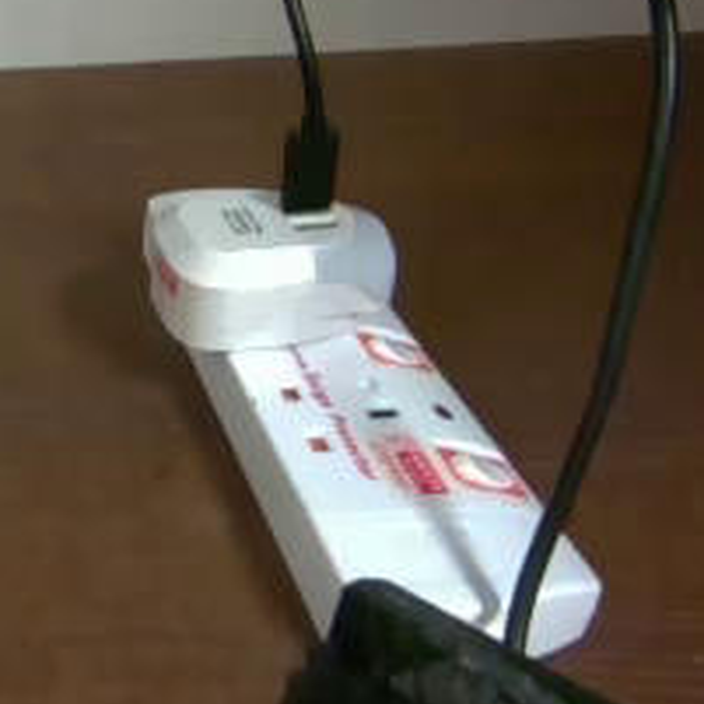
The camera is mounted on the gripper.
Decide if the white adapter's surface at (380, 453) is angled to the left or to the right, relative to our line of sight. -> right
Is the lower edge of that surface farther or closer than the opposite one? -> closer
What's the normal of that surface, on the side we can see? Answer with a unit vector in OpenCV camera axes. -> (0.17, -0.78, -0.60)
